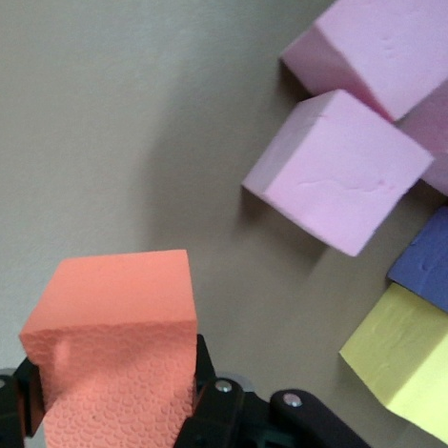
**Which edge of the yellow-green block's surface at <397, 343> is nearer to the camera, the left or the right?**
right

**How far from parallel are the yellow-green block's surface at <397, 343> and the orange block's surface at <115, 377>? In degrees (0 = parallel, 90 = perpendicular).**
88°

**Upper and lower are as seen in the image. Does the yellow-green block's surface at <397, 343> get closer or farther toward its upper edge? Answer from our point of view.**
farther

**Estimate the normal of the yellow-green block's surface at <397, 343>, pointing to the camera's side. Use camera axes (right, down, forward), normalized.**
[-0.83, -0.51, -0.23]

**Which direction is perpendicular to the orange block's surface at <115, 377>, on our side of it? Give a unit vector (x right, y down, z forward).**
[0.14, 0.28, -0.95]

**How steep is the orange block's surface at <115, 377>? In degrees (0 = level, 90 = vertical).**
5°

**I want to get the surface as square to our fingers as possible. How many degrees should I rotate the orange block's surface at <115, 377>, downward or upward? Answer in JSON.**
{"turn": "up", "degrees": 11}

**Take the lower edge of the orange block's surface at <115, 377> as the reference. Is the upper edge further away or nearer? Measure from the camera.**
nearer

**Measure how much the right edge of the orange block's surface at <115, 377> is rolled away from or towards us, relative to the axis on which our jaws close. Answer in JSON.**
{"direction": "towards", "degrees": 3}

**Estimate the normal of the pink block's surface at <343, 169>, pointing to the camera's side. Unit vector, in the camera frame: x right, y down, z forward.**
[0.17, 0.17, -0.97]

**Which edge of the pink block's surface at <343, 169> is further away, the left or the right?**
right

